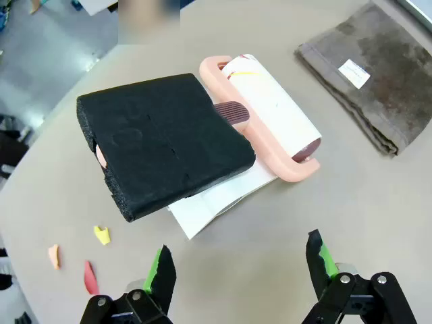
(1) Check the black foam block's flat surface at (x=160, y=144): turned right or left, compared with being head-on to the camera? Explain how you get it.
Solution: Normal (right, down, forward): x=0.34, y=-0.49, z=-0.80
Result: right
